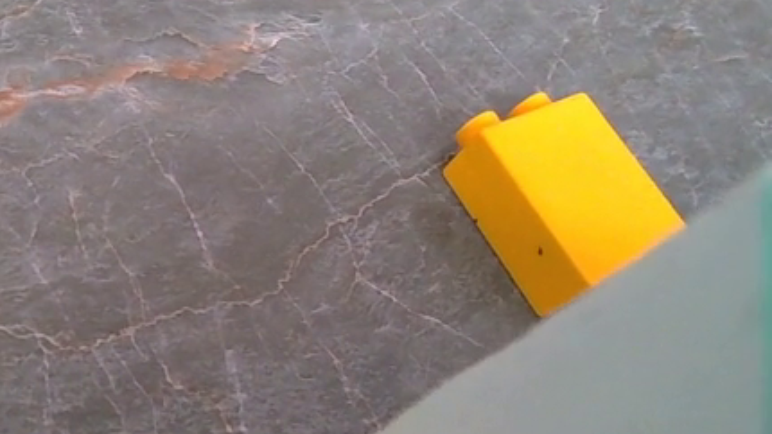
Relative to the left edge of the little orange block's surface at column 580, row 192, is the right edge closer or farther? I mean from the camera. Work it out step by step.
Normal (right, down, forward): [0.41, -0.49, -0.77]
Result: farther

